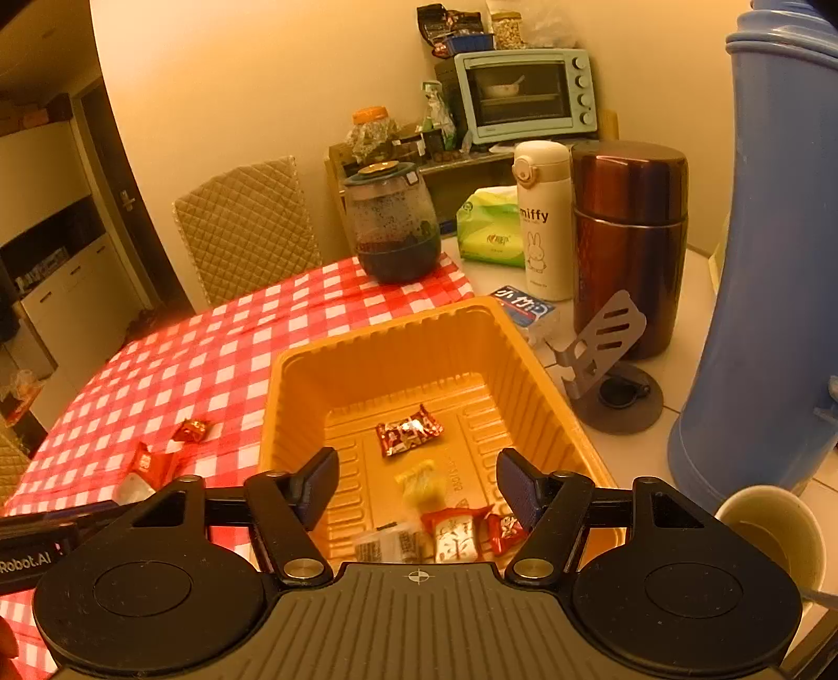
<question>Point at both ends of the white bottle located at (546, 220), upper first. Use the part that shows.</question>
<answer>(537, 140) and (551, 302)</answer>
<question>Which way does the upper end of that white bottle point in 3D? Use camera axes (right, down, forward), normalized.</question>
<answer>(-0.21, -0.81, -0.55)</answer>
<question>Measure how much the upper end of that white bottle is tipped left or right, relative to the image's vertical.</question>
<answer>5° left</answer>
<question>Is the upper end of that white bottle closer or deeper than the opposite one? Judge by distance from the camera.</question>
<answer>closer</answer>
